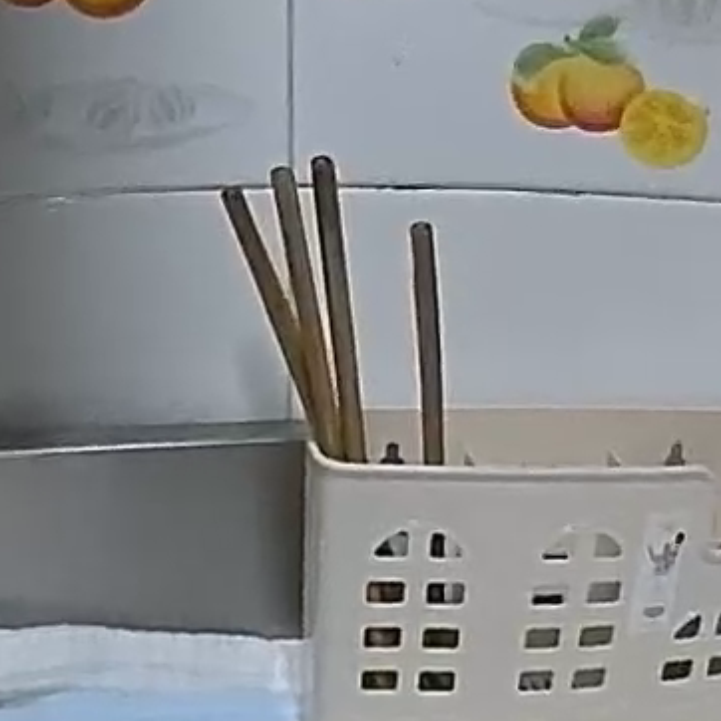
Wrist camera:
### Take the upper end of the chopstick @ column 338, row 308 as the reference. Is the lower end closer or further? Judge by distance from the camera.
Further.

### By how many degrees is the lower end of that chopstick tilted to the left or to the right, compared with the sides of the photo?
6 degrees right.

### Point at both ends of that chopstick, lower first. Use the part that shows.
column 354, row 461 and column 321, row 155

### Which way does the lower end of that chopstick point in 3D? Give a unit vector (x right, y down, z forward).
(0.09, 0.92, 0.37)

